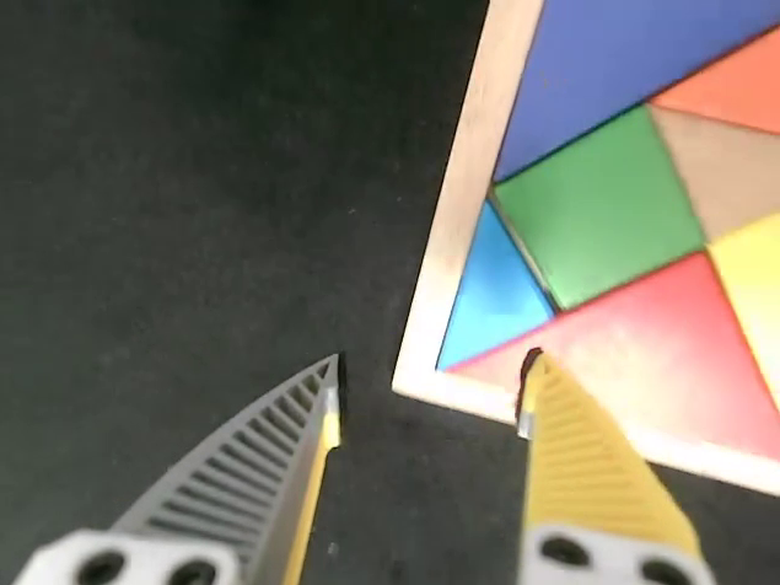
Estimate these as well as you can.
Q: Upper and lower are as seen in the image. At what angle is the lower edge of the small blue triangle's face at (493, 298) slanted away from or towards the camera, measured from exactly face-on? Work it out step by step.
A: Normal (right, down, forward): [-0.18, 0.38, -0.91]
Result: 23° away.
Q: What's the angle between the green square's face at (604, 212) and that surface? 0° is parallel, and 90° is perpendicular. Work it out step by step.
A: Normal (right, down, forward): [-0.17, 0.41, -0.89]
Other normal: [-0.18, 0.38, -0.91]
Result: 2°.
